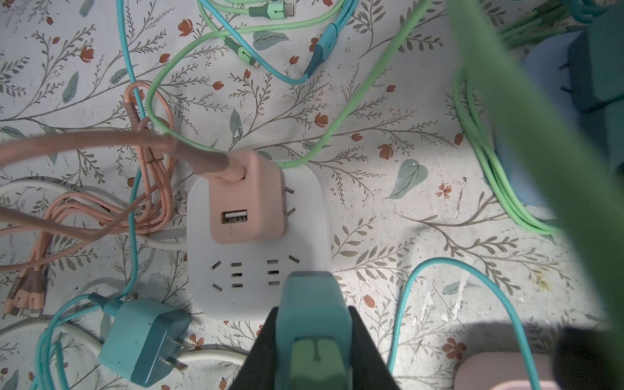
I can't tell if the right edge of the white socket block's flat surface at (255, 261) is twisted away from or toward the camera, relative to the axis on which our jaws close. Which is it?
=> Toward the camera
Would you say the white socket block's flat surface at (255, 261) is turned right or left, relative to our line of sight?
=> Left
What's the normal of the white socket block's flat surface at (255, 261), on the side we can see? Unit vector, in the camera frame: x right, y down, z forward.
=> [-0.13, -0.09, -0.99]
